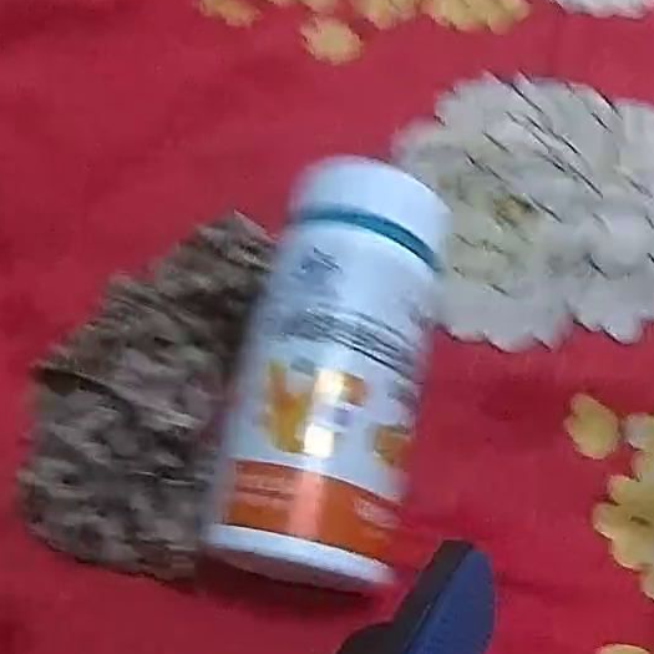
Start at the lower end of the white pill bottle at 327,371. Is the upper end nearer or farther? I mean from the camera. Farther
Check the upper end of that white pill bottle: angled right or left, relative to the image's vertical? Right
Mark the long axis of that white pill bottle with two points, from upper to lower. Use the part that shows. 377,160 and 299,585
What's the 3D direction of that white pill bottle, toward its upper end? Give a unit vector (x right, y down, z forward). (0.20, -0.89, 0.41)
